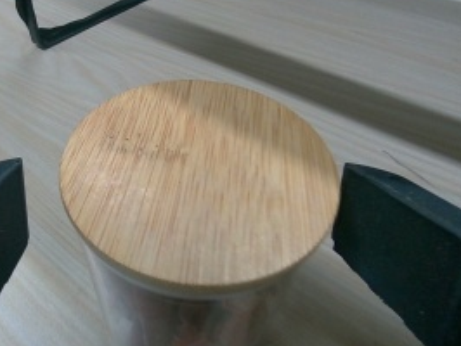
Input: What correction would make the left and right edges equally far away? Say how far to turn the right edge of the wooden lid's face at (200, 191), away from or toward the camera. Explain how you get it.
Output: Normal (right, down, forward): x=0.13, y=-0.66, z=-0.74
Result: Turn it 6° toward the camera
